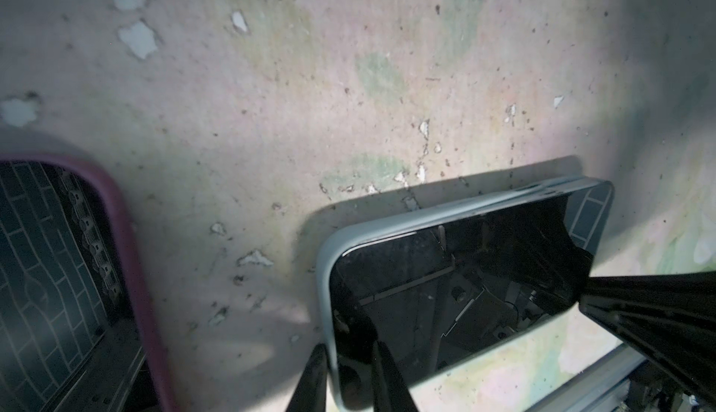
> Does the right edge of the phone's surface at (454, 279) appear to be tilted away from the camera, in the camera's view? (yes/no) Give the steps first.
Normal (right, down, forward): (0.35, 0.26, -0.90)
Result: Yes.
